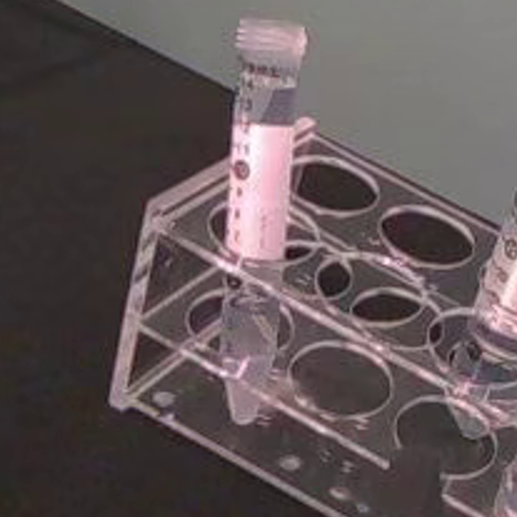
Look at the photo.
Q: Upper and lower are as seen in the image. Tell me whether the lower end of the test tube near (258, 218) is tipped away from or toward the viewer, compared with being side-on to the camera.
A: Away from the viewer
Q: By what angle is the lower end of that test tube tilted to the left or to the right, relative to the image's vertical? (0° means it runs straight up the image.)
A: To the left by 4°
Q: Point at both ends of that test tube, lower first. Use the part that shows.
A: (246, 423) and (271, 20)
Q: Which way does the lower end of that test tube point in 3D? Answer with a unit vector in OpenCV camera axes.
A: x=-0.04, y=0.85, z=0.53
